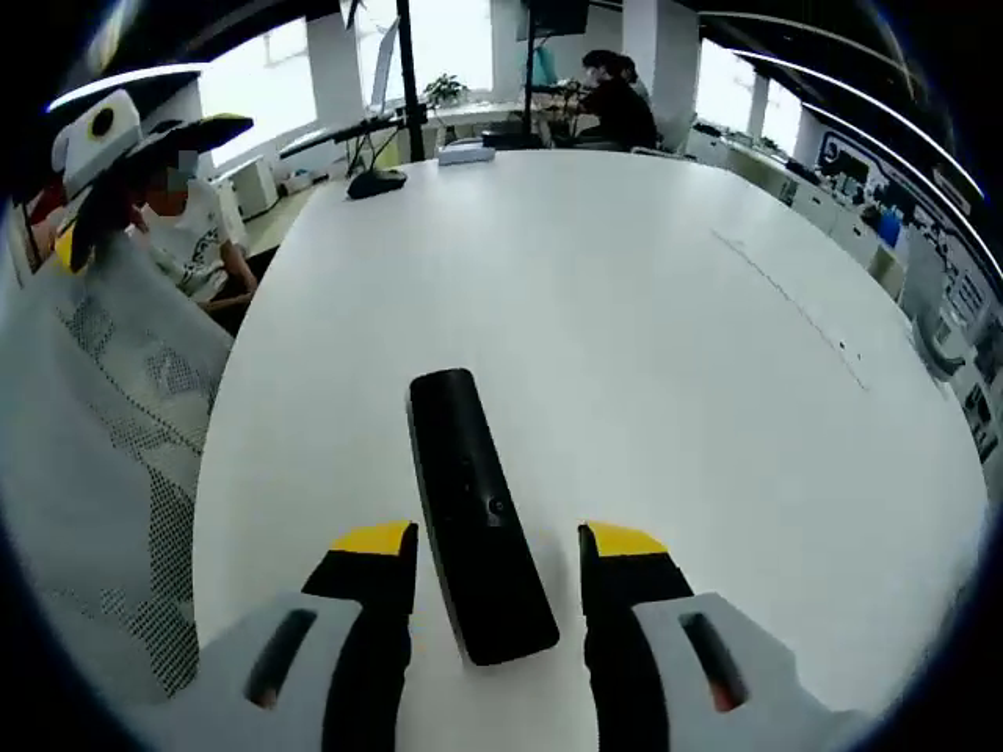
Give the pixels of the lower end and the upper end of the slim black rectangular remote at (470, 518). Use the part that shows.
(512, 659) and (437, 372)

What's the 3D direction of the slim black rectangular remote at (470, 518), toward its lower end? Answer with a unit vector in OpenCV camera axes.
x=0.27, y=0.70, z=-0.66

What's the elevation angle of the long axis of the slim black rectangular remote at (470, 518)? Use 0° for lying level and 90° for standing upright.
3 degrees

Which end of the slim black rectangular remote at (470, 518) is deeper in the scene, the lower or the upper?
upper

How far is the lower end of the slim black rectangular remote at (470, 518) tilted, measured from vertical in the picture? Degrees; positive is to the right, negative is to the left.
14

